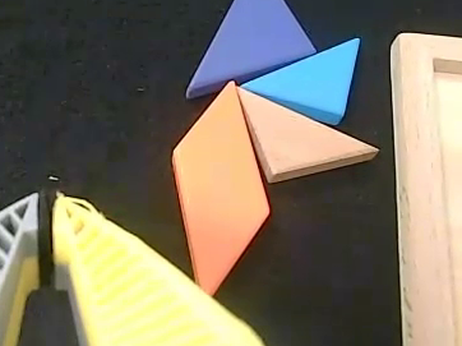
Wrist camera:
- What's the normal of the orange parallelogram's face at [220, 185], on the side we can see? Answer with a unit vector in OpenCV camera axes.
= [0.15, -0.41, -0.90]
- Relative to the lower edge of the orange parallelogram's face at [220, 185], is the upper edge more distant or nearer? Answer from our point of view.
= more distant
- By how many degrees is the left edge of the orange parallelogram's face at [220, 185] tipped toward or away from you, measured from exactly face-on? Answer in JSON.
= {"direction": "toward", "degrees": 8}
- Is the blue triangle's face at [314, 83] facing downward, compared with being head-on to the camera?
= no
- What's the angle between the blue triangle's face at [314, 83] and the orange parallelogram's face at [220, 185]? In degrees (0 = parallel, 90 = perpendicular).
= 0 deg
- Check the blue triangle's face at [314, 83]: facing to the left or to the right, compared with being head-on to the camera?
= right
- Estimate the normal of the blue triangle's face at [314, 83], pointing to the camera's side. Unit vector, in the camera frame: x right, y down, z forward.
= [0.14, -0.41, -0.90]
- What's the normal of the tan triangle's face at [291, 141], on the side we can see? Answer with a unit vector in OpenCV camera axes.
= [0.18, -0.40, -0.90]
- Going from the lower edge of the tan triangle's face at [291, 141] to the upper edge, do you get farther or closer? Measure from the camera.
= farther
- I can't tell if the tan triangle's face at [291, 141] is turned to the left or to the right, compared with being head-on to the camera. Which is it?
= right
